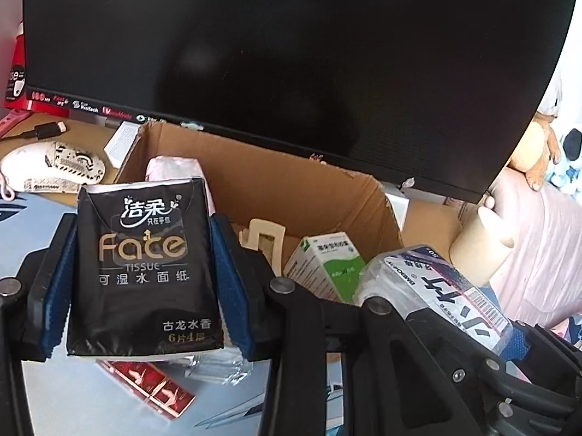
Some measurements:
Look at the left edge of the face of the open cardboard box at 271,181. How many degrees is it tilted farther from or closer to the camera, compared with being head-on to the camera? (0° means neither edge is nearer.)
Closer to the camera by 5 degrees.

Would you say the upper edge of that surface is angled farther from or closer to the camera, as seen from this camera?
Closer to the camera.

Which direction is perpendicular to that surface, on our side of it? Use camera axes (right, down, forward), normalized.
(0.10, 0.72, -0.68)

